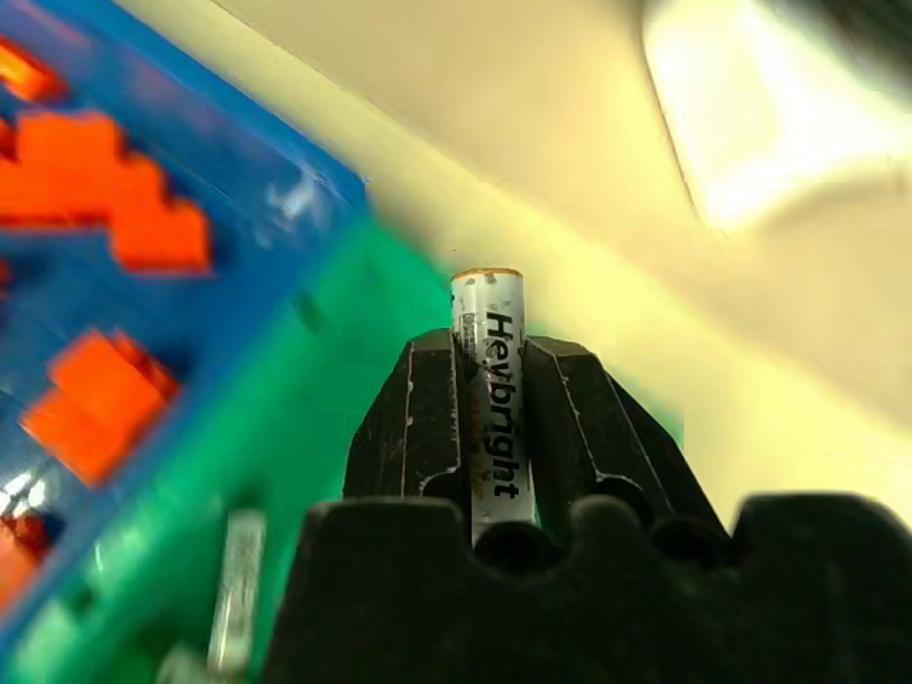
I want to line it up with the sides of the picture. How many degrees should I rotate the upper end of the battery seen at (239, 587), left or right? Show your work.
Ends: upper (249, 509); lower (227, 673)
Result: Turn it left by 8 degrees.
